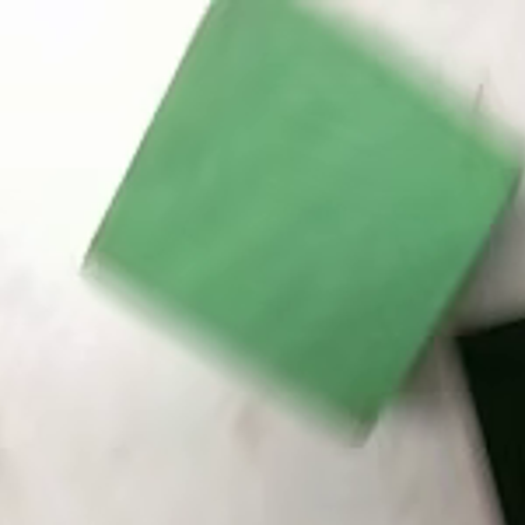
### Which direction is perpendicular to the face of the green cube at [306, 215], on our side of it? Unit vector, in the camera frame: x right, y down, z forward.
[-0.04, 0.00, -1.00]

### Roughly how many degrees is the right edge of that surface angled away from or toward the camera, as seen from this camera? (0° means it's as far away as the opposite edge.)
1° toward

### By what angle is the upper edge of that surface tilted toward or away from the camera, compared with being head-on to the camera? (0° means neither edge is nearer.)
2° away

